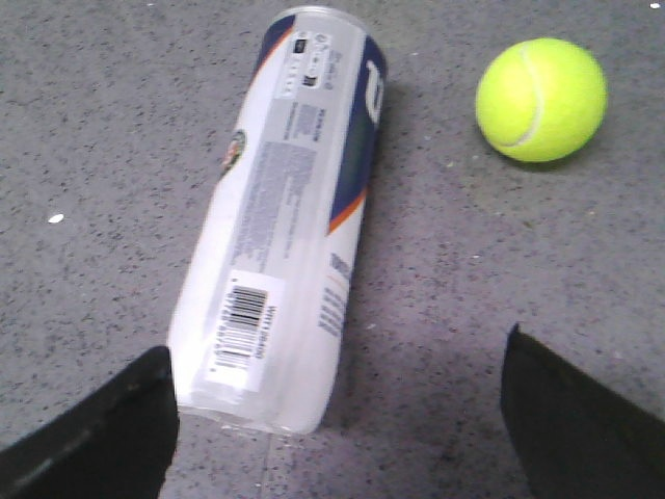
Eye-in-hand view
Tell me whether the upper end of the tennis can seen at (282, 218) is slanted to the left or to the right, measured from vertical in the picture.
Right
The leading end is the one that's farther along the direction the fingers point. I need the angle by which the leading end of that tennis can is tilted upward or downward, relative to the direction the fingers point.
Up by 44 degrees
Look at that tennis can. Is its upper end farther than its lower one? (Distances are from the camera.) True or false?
True
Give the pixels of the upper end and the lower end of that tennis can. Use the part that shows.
(332, 8) and (233, 425)
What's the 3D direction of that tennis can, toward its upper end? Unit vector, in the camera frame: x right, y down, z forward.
[0.17, -0.90, 0.40]
